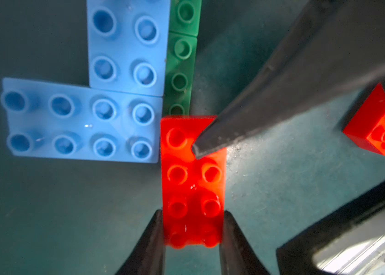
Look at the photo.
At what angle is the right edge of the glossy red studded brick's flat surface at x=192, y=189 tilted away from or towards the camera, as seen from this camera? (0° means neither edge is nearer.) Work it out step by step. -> Normal (right, down, forward): [0.05, 0.15, -0.99]
Result: 4 deg away
